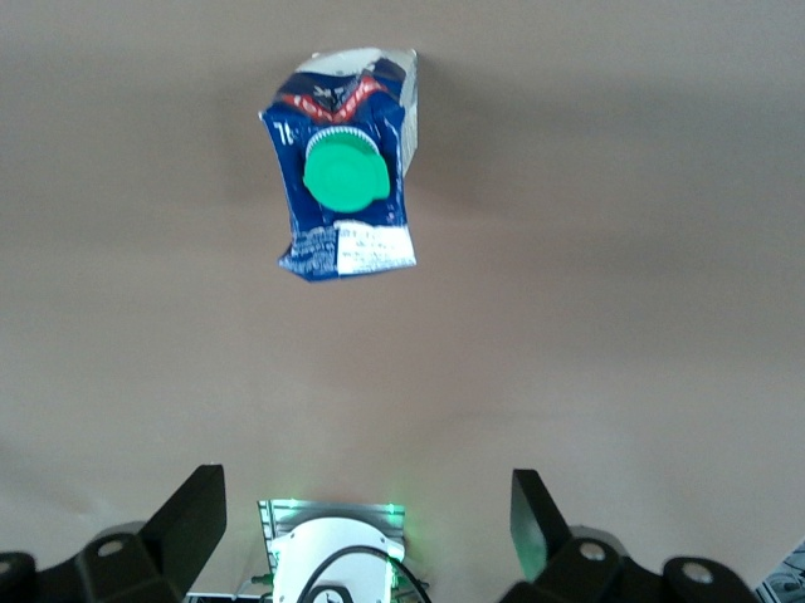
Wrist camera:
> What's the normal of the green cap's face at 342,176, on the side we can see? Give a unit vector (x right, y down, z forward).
(-0.08, 0.62, -0.78)
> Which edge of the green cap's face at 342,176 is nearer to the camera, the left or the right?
right
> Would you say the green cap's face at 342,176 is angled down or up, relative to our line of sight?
down
